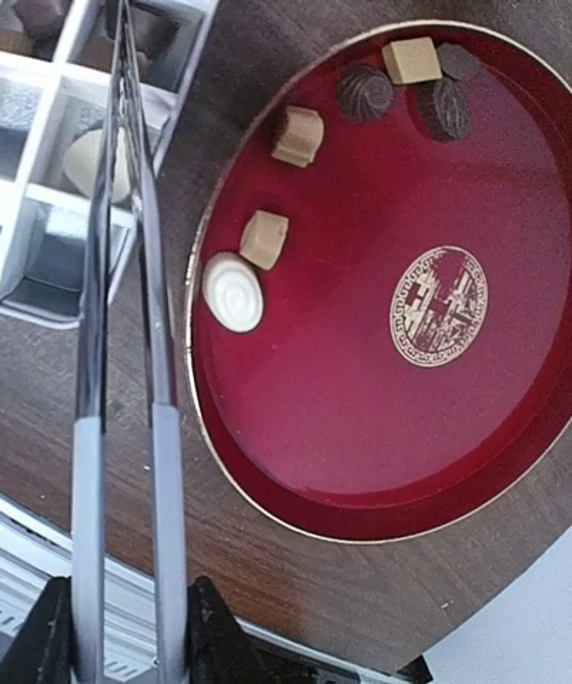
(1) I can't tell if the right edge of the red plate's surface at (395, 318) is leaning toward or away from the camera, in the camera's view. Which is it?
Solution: away
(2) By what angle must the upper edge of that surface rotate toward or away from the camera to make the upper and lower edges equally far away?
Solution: turn it 23 degrees away from the camera
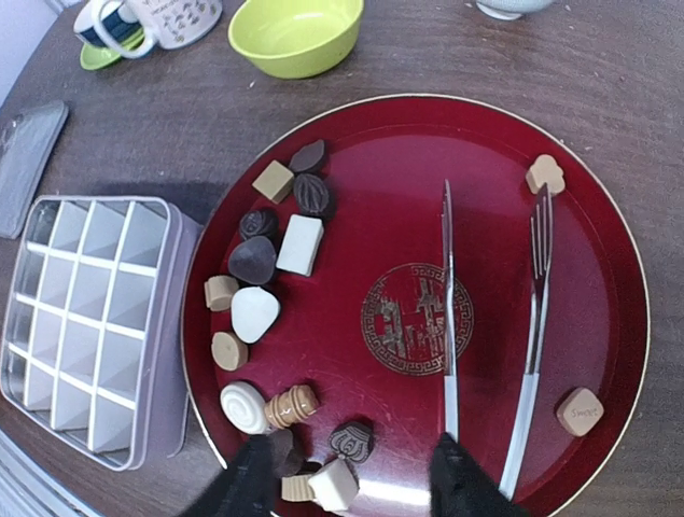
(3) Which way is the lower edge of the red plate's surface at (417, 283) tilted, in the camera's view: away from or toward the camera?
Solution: toward
